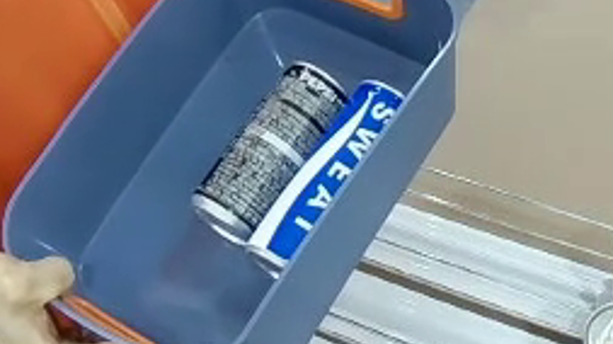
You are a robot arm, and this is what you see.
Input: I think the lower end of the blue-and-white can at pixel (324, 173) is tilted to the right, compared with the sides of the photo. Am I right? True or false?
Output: false
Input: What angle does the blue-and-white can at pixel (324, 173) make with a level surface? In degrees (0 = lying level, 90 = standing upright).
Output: 4 degrees
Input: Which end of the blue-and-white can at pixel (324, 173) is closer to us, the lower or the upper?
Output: the lower end
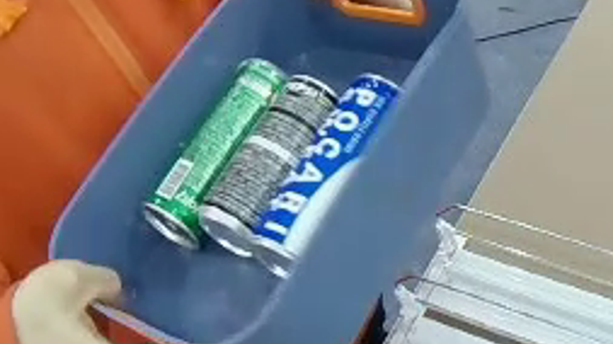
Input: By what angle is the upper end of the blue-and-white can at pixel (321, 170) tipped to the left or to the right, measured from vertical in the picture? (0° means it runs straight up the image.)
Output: to the right by 33 degrees
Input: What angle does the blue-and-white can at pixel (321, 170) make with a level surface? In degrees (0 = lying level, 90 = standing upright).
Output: 0 degrees
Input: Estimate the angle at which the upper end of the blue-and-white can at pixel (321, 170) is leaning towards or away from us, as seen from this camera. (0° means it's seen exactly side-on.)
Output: away from us by 24 degrees
